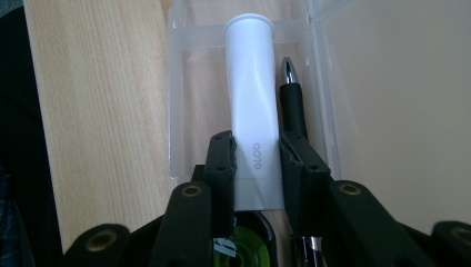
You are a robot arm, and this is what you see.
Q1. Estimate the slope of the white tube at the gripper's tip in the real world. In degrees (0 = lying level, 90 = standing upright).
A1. 0 deg

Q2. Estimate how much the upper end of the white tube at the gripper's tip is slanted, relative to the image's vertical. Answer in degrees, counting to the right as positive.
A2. -3

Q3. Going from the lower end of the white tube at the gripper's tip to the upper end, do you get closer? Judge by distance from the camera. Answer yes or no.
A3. no

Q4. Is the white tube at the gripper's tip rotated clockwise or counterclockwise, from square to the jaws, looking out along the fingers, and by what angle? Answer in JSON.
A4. {"direction": "CCW", "degrees": 3}

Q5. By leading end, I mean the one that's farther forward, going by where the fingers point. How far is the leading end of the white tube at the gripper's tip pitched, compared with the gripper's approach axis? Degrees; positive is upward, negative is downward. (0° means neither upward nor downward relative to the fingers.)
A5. 63

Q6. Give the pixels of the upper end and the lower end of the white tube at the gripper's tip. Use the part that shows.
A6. [248, 13] and [259, 209]

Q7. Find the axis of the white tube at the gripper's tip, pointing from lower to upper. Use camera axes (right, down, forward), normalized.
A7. [-0.04, -0.98, 0.18]

